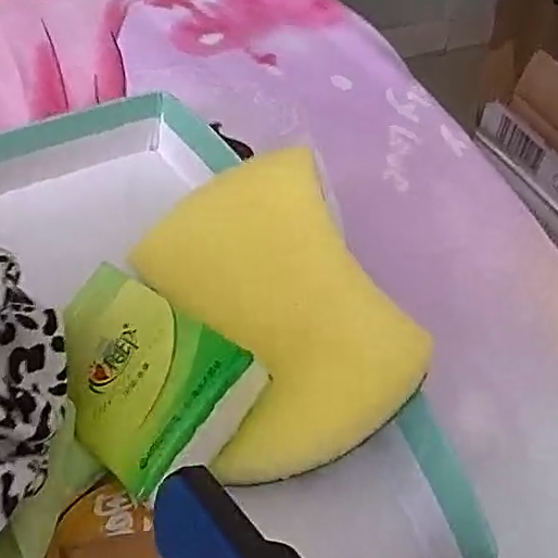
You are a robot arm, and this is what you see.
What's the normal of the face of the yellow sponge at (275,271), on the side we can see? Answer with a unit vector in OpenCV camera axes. (-0.09, -0.48, -0.87)
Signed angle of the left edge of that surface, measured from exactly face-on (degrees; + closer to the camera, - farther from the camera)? -7
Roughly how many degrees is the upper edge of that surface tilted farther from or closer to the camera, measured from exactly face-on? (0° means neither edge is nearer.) Farther by 29 degrees.
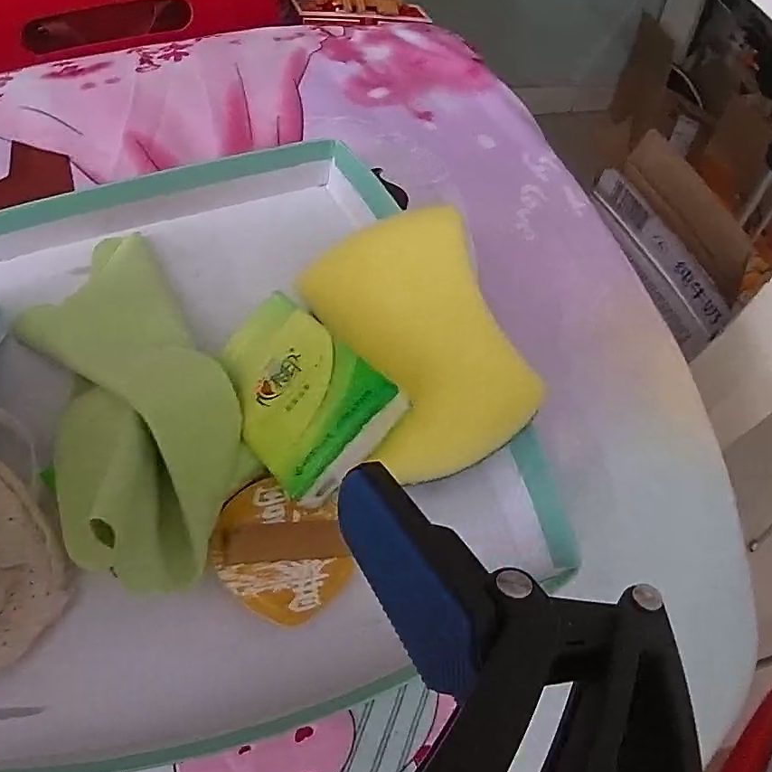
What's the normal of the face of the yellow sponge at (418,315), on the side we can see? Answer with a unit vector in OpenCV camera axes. (-0.07, -0.32, -0.94)
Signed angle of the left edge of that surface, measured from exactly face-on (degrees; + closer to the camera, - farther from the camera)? -2
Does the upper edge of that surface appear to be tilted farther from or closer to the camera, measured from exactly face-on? Farther.
